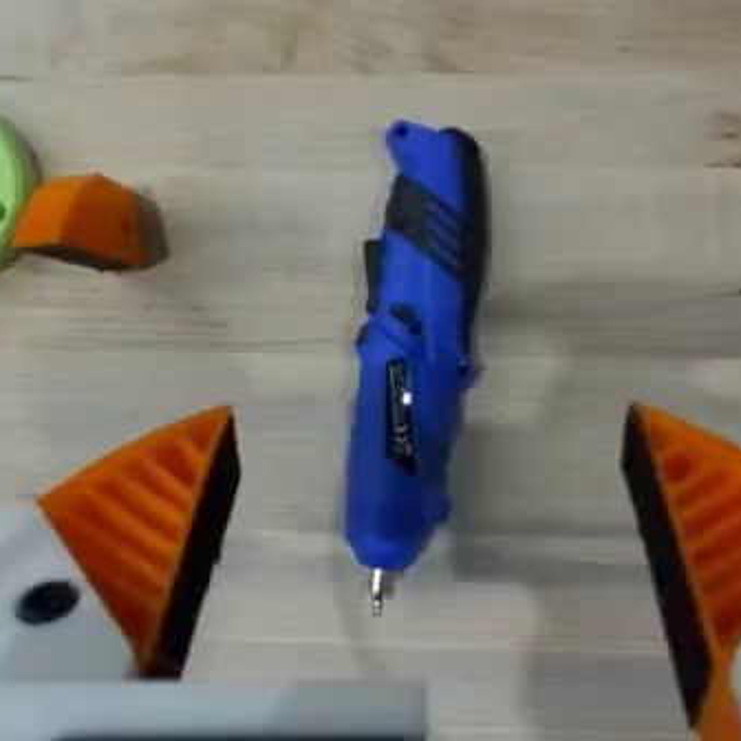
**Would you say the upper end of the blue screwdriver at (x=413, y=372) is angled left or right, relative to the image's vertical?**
right

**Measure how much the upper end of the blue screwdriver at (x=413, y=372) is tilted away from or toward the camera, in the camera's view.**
away by 2 degrees

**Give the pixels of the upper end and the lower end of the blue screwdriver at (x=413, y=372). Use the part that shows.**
(x=450, y=127) and (x=376, y=614)

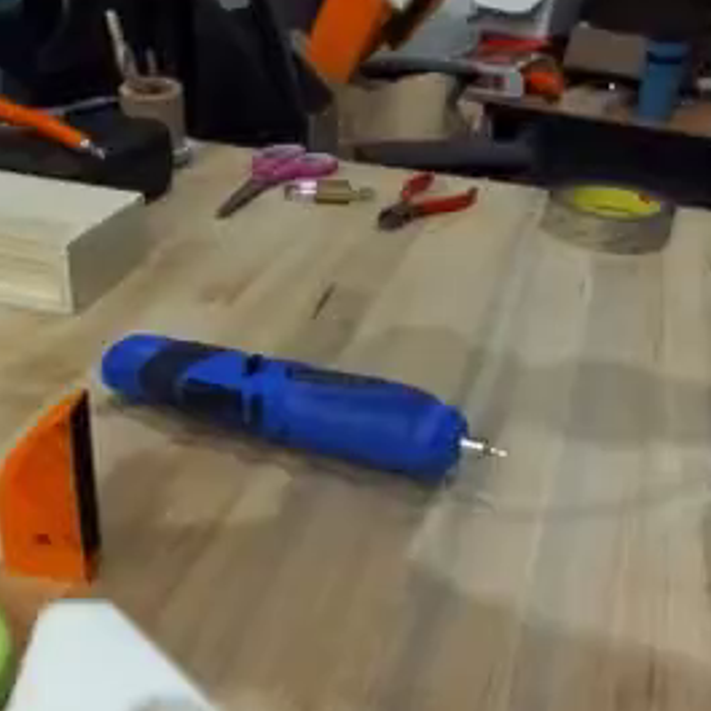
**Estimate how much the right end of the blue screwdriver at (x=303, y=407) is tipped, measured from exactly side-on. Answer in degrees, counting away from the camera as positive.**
-22

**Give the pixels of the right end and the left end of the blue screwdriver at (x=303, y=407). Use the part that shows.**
(x=502, y=458) and (x=104, y=356)

